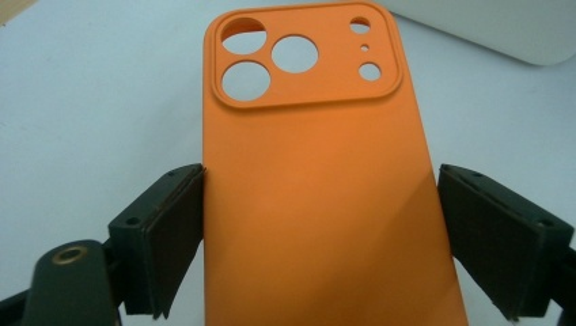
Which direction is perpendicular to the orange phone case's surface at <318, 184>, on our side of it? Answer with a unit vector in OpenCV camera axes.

x=-0.02, y=-0.27, z=-0.96

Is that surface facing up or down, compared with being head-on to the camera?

Up

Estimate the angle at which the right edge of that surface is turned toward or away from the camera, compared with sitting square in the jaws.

1 deg toward

